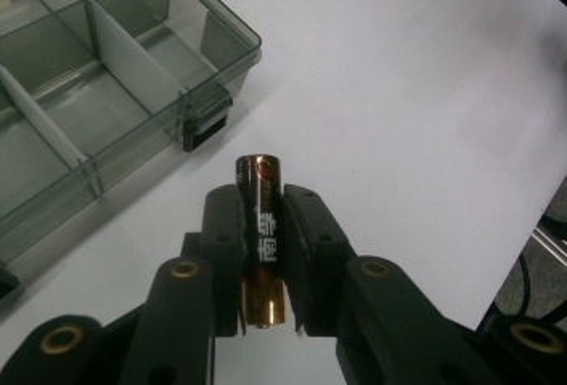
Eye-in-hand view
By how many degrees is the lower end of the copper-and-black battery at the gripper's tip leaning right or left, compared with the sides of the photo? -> 2 deg right
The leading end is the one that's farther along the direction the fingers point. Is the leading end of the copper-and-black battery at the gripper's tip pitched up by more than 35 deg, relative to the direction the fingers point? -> yes
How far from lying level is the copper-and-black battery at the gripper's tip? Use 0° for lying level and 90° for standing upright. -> 4 deg
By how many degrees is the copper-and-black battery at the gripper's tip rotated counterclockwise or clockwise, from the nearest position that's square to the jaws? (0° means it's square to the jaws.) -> 1 deg counterclockwise
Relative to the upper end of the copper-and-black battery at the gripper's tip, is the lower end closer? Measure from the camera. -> yes
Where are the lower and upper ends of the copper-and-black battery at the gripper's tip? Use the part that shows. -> [265, 326] and [259, 154]
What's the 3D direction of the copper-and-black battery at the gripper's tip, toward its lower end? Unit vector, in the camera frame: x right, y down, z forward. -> [0.05, 0.96, -0.27]
